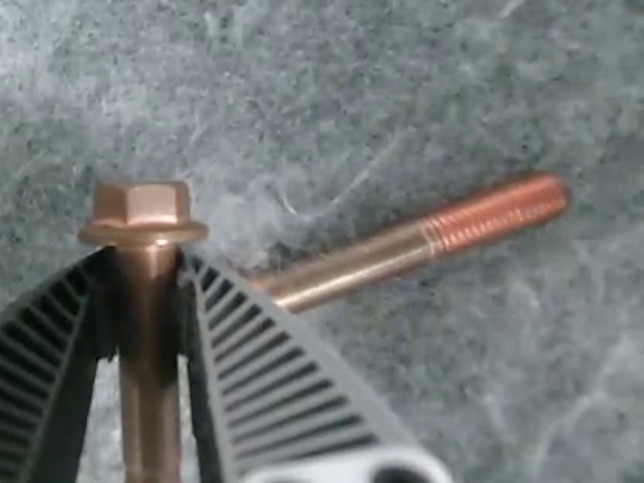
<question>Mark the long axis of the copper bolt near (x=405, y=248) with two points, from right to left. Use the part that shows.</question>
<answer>(x=566, y=186) and (x=263, y=302)</answer>
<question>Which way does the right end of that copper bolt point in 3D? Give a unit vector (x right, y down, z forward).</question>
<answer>[0.91, -0.36, 0.21]</answer>
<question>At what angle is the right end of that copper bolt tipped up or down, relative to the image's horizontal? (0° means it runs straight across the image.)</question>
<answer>Up by 21 degrees</answer>
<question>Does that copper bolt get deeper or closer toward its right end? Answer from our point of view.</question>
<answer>Deeper</answer>
